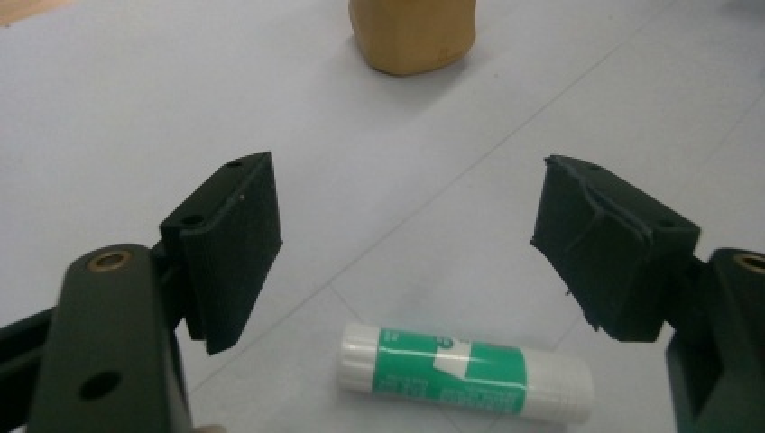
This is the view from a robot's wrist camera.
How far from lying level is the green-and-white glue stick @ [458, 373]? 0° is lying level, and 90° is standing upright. 1°
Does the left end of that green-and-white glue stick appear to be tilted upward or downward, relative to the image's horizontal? upward
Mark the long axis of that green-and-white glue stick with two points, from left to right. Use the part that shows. [340, 353] and [592, 394]
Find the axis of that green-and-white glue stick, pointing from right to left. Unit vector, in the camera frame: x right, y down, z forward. x=-0.99, y=-0.16, z=0.02
